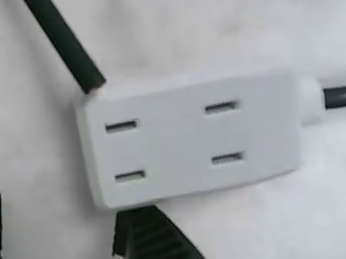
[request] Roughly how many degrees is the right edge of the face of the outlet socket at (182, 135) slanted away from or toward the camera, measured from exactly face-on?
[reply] 18 degrees away.
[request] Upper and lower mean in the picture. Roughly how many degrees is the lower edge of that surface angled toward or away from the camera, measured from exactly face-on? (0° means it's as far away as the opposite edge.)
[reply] 22 degrees away.
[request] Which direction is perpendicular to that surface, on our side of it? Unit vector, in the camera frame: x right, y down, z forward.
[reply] x=0.27, y=0.34, z=-0.90
